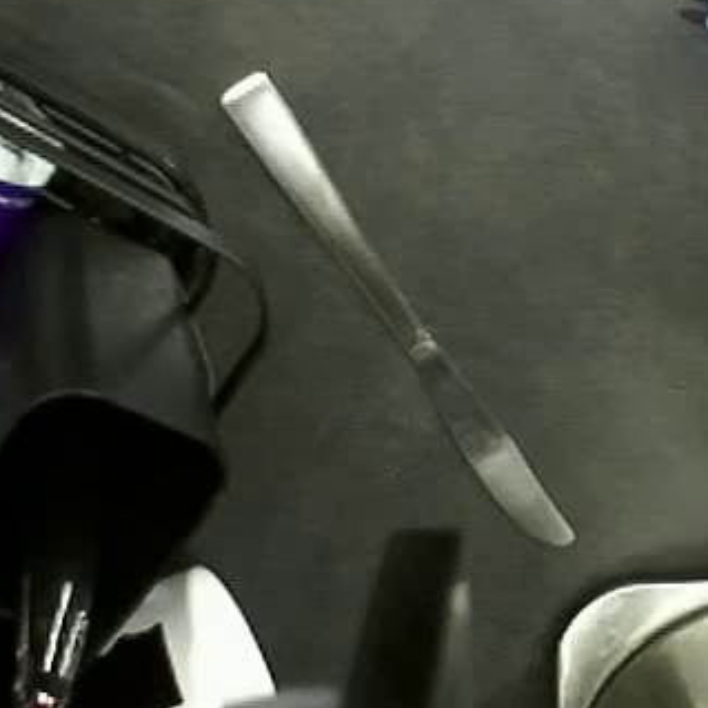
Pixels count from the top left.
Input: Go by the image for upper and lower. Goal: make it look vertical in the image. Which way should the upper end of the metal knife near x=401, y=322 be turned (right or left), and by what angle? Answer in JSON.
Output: {"turn": "right", "degrees": 34}
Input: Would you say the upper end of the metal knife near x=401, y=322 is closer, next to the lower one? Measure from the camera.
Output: yes
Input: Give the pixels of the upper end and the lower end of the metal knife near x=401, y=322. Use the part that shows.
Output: x=237, y=82 and x=558, y=551
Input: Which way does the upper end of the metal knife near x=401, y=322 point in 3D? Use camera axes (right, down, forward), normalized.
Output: (-0.52, -0.75, -0.41)
